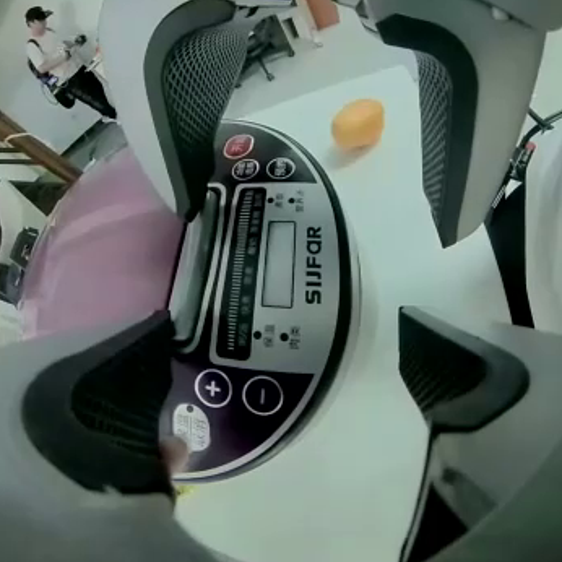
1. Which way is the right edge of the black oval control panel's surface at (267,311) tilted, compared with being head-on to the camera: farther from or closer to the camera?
closer
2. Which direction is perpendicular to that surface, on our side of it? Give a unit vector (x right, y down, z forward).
[-0.10, -0.18, -0.98]
